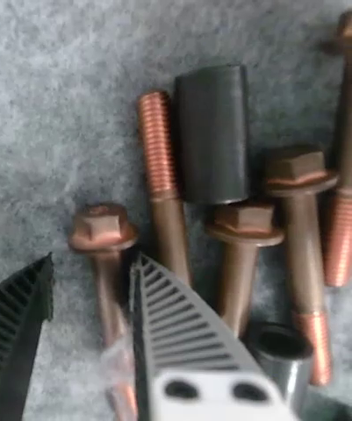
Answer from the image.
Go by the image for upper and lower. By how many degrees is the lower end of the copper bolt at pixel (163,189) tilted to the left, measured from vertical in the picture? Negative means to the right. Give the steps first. Ends: lower (178,284); upper (148,93)
Result: -9
